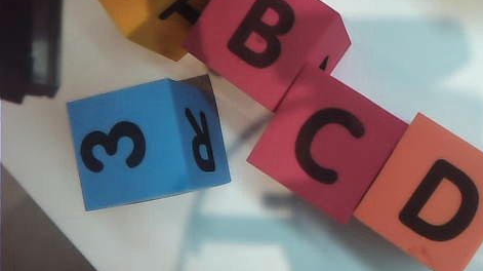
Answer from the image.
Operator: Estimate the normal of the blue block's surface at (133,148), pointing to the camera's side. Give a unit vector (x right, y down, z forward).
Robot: [-0.33, -0.07, -0.94]
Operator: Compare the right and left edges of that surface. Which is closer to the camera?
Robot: right
